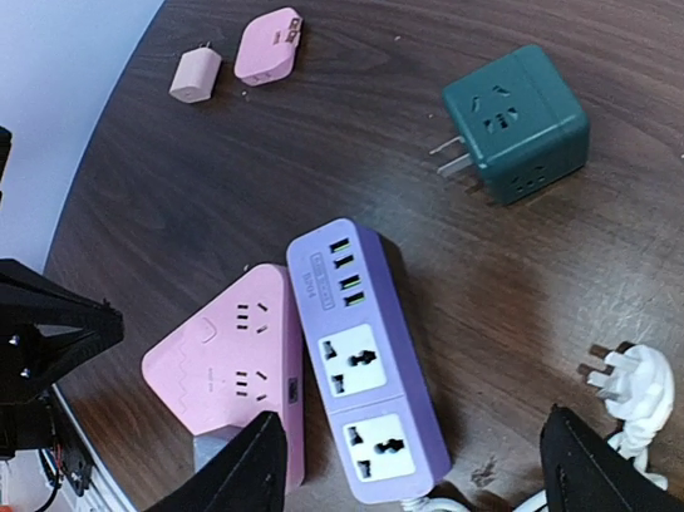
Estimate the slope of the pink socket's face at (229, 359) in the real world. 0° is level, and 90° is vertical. 11 deg
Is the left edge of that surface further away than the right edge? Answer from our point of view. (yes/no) yes
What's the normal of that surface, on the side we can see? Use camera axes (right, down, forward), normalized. (-0.31, -0.16, -0.94)
